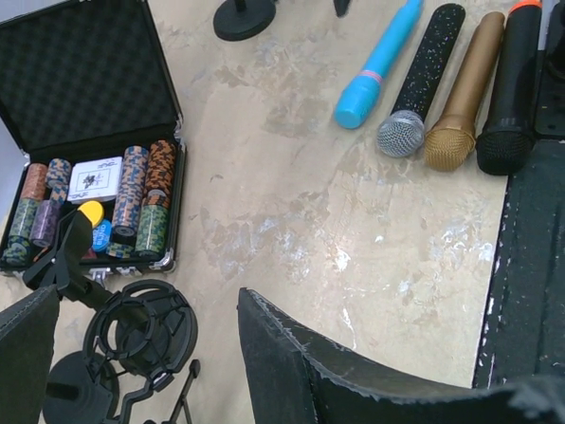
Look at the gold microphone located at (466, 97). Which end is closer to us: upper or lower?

Lower

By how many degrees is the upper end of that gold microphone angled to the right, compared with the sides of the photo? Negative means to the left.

21

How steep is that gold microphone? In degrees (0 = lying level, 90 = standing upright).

5°

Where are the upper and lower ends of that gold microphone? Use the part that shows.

(499, 11) and (438, 170)

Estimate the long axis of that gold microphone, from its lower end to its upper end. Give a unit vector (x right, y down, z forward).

(0.39, -0.79, 0.46)

